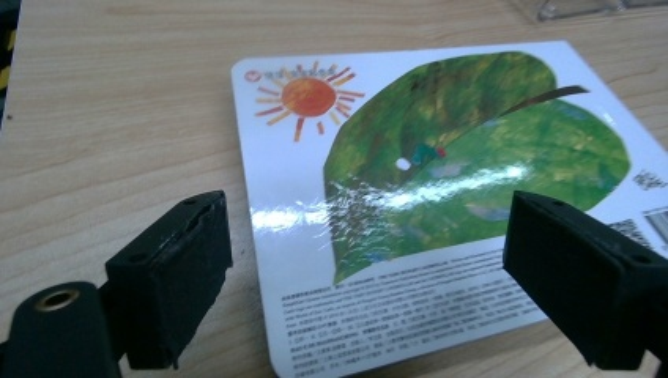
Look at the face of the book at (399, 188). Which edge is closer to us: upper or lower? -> the lower edge
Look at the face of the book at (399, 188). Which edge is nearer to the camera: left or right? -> the left edge
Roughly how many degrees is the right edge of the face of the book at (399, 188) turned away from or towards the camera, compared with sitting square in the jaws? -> 6° away from the camera
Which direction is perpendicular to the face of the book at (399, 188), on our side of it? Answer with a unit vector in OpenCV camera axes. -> (0.11, -0.46, -0.88)
